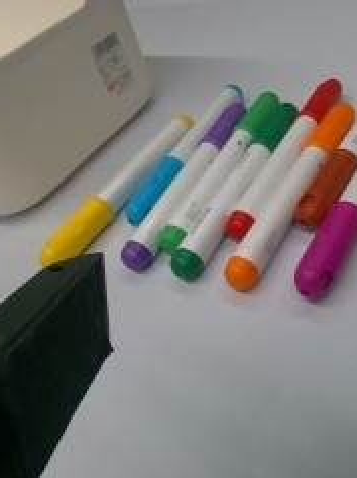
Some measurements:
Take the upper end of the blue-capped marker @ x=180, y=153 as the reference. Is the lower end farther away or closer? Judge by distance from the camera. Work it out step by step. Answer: Ends: lower x=127, y=221; upper x=235, y=84
Axis, upper to lower (right, down, forward): (-0.47, 0.71, -0.52)
Result: Closer.
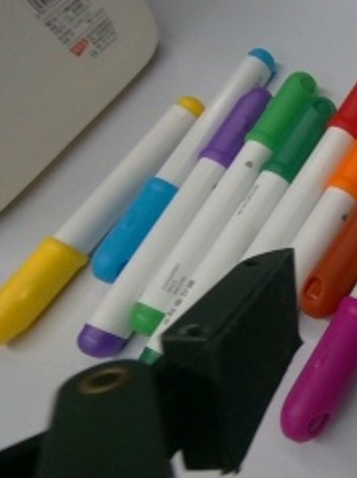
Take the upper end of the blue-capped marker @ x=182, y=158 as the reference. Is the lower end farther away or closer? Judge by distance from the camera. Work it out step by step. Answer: Ends: lower x=95, y=277; upper x=264, y=49
Axis, upper to lower (right, down, forward): (-0.50, 0.84, -0.20)
Result: Closer.
